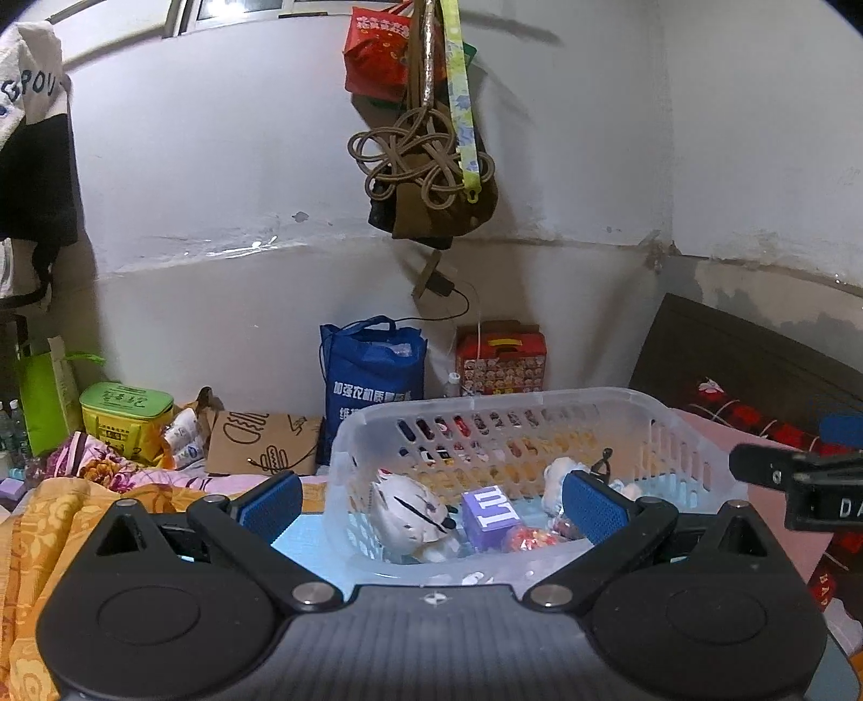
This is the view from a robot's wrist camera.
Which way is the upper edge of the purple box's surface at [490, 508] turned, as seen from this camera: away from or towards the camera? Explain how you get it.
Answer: Normal (right, down, forward): [-0.01, -0.95, -0.33]
Result: Away
